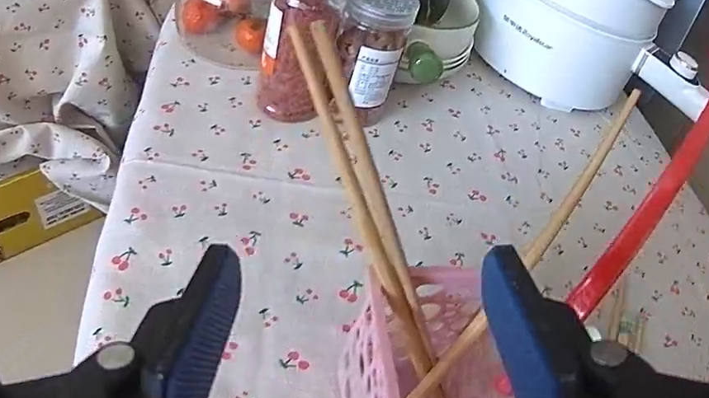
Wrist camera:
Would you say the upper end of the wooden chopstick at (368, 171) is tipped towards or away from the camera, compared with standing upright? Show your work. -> Ends: upper (316, 20); lower (419, 322)
Axis, lower to upper (right, down, forward): [-0.30, -0.83, -0.46]
Up: [0.22, -0.65, -0.73]
Result: away
